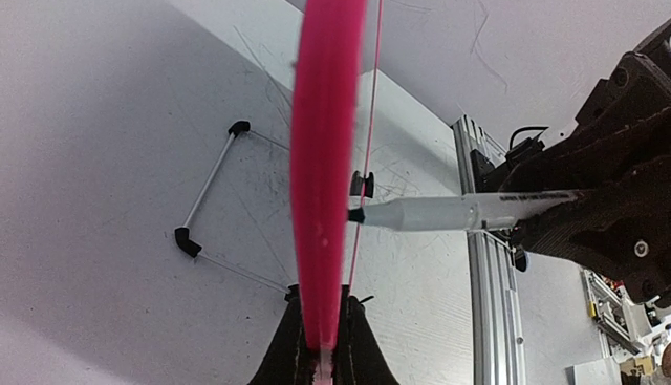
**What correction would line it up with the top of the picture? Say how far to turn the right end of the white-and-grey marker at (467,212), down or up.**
turn it 5° down

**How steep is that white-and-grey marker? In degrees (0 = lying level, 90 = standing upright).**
26°

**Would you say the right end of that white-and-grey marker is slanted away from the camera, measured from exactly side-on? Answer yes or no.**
yes

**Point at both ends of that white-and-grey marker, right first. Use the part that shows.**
(584,198) and (349,219)

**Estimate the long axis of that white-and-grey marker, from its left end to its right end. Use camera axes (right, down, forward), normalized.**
(0.98, -0.01, 0.21)

